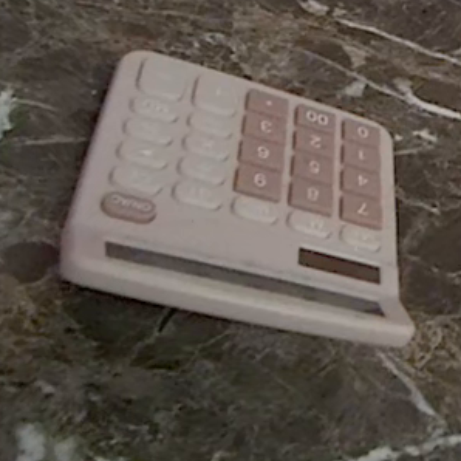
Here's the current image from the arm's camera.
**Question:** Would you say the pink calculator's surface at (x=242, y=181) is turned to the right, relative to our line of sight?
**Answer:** yes

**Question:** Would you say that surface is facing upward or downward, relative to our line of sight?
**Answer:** up

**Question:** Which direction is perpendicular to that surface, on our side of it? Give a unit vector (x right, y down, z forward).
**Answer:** x=0.37, y=-0.70, z=-0.61

